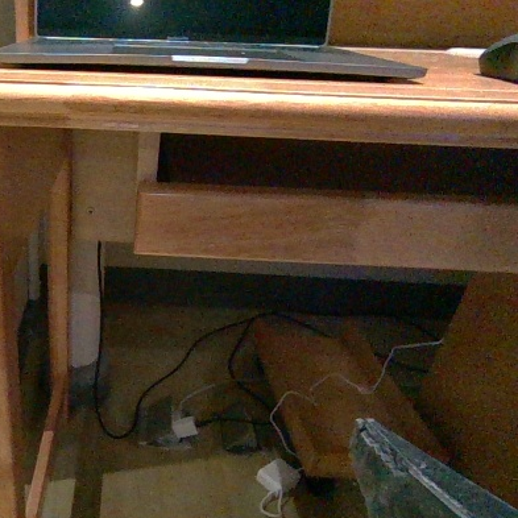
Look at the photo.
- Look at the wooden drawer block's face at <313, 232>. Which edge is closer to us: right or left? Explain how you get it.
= Normal (right, down, forward): [0.19, 0.37, -0.91]
Result: left
